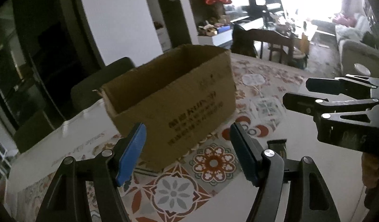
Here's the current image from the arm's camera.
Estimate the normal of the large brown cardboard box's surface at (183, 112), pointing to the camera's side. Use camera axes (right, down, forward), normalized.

(0.60, 0.42, -0.68)

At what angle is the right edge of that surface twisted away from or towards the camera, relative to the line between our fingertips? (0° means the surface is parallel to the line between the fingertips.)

36 degrees away from the camera

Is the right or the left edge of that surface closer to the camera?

The left edge

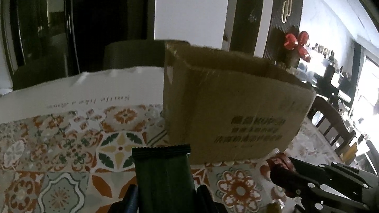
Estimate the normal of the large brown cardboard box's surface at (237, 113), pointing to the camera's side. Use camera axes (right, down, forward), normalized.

(0.22, 0.54, -0.81)

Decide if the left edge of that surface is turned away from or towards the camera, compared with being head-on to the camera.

Towards the camera

